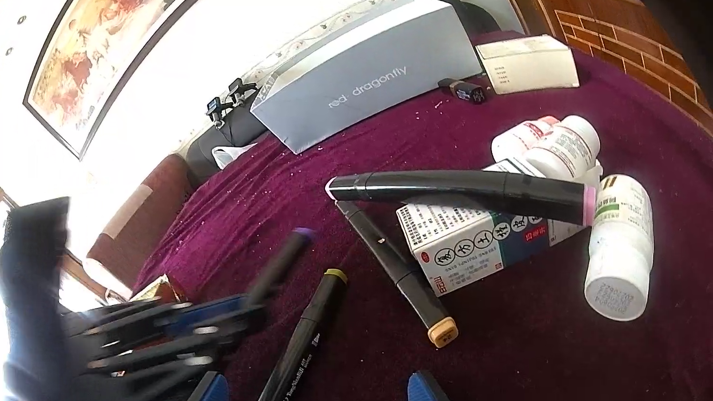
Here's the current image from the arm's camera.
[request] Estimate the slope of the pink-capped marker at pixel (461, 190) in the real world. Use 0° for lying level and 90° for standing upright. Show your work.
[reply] Ends: right (593, 209); left (325, 189)
Axis, left to right (right, down, forward): (0.70, 0.00, -0.71)
Up: (-0.48, -0.72, -0.49)
Result: 0°
